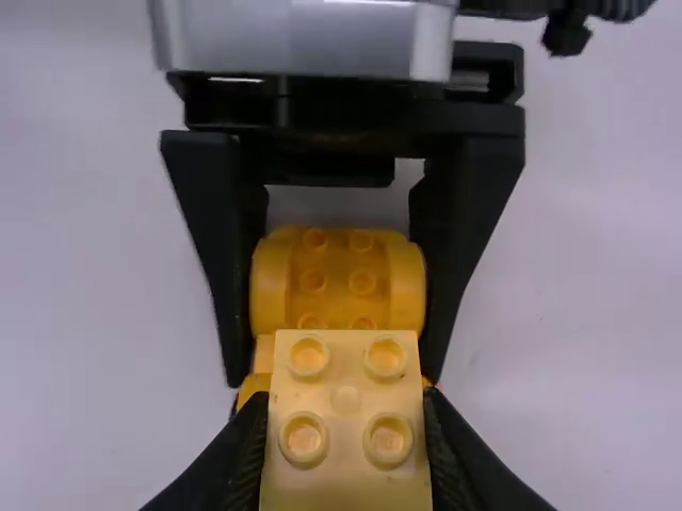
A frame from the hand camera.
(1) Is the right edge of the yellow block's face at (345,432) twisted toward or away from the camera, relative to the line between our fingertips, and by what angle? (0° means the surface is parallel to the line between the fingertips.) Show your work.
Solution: Normal (right, down, forward): x=0.02, y=-0.55, z=-0.83
Line between the fingertips: x=1.00, y=-0.01, z=-0.01
Result: Away from the camera by 2 deg.
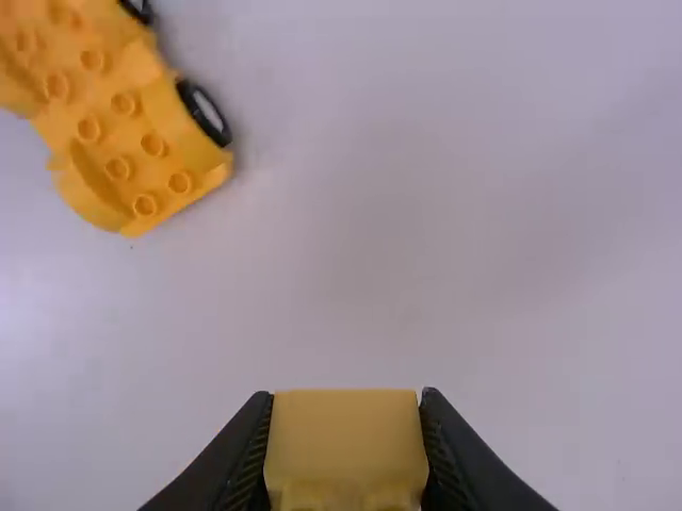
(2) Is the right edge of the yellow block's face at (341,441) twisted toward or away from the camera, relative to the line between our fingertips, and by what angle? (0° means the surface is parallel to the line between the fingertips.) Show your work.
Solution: Normal (right, down, forward): x=0.01, y=-0.72, z=-0.69
Line between the fingertips: x=1.00, y=-0.01, z=-0.01
Result: Away from the camera by 2 deg.
